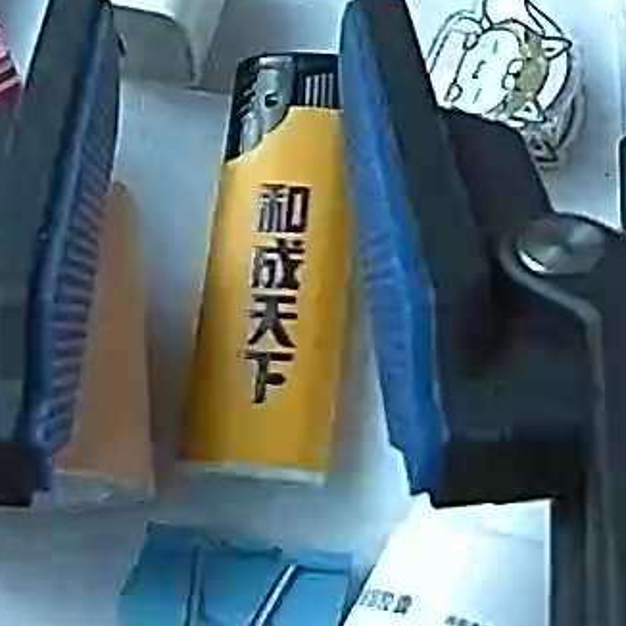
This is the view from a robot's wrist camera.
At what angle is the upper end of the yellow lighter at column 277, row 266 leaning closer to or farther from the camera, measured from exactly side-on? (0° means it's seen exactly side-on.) 20° farther
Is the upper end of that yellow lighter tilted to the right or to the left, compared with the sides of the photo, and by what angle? 5° right
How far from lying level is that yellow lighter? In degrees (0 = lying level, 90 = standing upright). 1°
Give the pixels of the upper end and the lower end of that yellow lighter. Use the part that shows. column 295, row 52 and column 258, row 478
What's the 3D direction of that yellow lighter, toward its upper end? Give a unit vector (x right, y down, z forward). (0.06, -0.95, 0.30)
